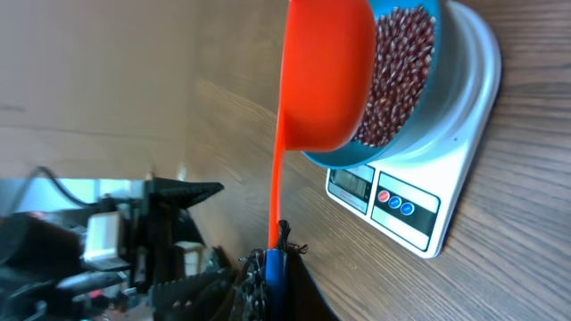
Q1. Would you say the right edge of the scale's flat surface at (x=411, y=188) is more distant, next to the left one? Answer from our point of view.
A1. No.

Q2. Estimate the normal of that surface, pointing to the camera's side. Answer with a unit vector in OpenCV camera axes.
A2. x=-0.85, y=0.04, z=-0.53

